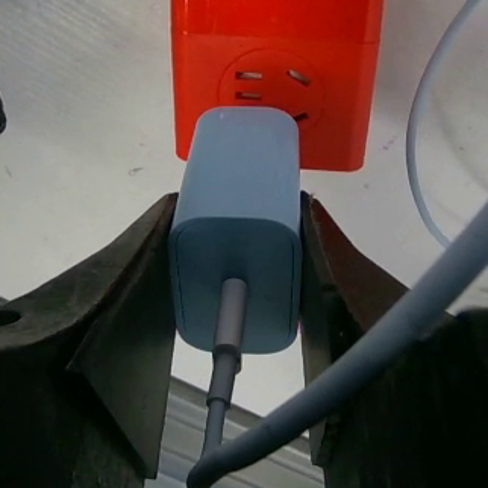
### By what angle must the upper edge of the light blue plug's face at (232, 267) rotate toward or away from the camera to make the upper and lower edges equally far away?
Turn it 41 deg away from the camera

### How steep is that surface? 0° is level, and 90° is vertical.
2 deg

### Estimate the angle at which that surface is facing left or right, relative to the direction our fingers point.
1 deg left

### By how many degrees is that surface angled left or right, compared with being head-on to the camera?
5 deg left

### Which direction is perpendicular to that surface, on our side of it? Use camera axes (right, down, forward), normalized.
x=-0.06, y=0.63, z=-0.77

